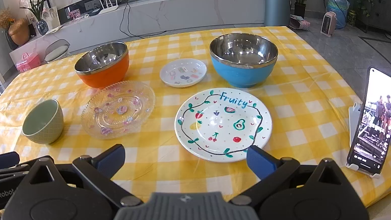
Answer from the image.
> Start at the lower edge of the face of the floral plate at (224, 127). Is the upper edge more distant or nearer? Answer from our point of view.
more distant
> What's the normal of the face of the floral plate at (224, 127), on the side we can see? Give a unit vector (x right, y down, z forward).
(-0.09, -0.70, -0.70)
